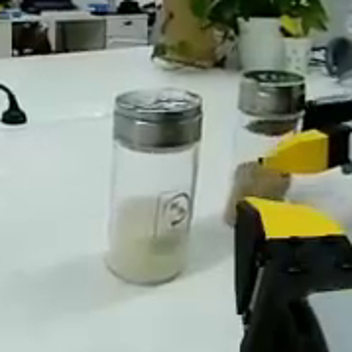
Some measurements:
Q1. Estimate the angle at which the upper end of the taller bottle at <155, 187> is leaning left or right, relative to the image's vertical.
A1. right by 3 deg

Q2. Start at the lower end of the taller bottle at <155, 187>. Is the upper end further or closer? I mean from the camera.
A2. closer

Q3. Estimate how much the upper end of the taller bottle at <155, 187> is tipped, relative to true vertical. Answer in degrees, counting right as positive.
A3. -2

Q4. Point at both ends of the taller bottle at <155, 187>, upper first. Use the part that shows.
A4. <158, 89> and <146, 284>

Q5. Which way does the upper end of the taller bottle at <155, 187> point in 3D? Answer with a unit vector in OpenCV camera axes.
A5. [0.04, -0.91, -0.40]

